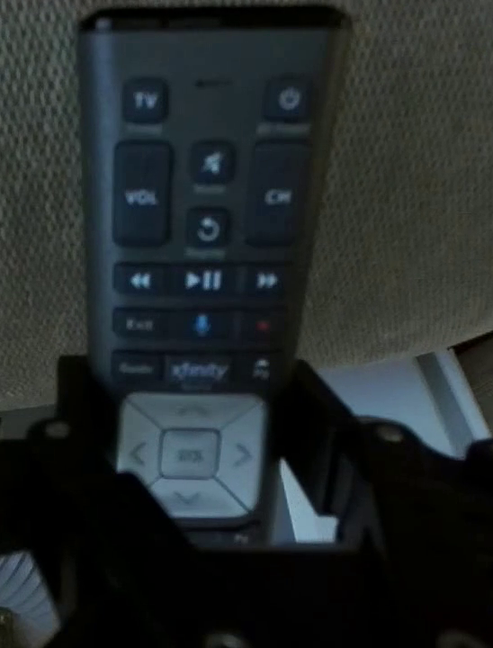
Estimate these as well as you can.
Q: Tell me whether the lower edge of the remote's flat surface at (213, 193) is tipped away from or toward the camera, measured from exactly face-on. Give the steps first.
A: Normal (right, down, forward): (0.20, 0.46, -0.86)
Result: away
